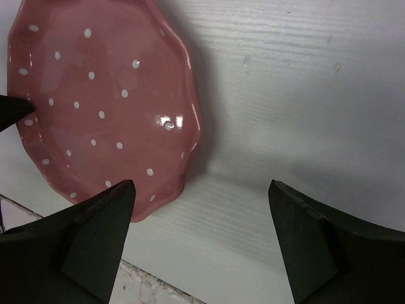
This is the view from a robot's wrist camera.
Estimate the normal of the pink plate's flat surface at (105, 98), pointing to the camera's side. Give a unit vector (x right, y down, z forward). [-0.40, 0.27, -0.88]
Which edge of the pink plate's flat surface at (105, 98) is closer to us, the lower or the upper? Upper
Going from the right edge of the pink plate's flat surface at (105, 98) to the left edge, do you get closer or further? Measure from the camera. Further
